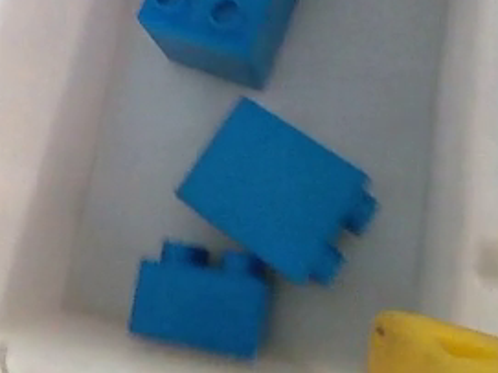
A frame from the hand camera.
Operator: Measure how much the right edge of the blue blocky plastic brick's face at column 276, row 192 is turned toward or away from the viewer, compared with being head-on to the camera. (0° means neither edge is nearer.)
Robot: 6° toward the viewer
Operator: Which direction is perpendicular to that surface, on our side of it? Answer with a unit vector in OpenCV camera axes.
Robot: x=-0.14, y=-0.10, z=-0.99
